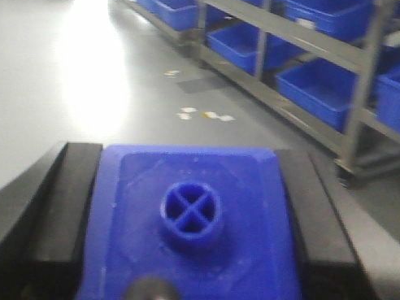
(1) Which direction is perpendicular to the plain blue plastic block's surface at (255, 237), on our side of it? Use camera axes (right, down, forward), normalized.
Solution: x=0.07, y=-0.65, z=-0.75
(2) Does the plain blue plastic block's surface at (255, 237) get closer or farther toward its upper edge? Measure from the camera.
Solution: farther
